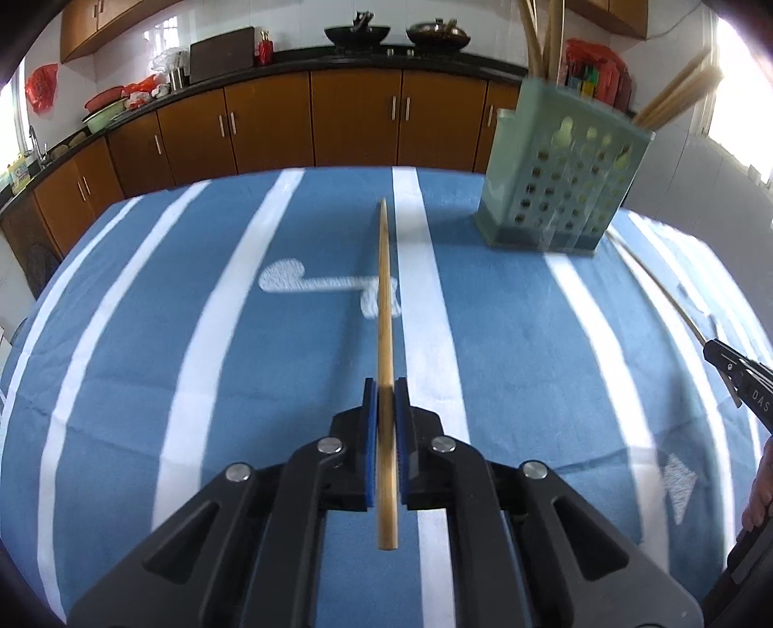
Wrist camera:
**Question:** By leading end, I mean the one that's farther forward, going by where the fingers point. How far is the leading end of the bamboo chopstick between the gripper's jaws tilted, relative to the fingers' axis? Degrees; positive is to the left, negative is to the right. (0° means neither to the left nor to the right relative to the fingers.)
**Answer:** 1

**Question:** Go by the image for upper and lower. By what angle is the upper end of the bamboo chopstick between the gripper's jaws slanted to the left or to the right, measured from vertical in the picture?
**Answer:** 1 deg left

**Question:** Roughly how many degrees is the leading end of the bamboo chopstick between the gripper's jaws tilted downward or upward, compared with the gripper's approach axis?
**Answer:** 30 deg up

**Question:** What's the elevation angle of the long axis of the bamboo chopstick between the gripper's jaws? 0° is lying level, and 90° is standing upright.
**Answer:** 5 deg

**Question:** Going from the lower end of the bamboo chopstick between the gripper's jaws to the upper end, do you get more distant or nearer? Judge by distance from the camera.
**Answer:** more distant

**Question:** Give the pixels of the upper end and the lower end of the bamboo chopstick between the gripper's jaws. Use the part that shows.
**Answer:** (383,199) and (388,549)

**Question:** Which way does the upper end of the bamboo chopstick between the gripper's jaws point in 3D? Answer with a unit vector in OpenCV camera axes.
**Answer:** x=-0.01, y=-0.71, z=0.71

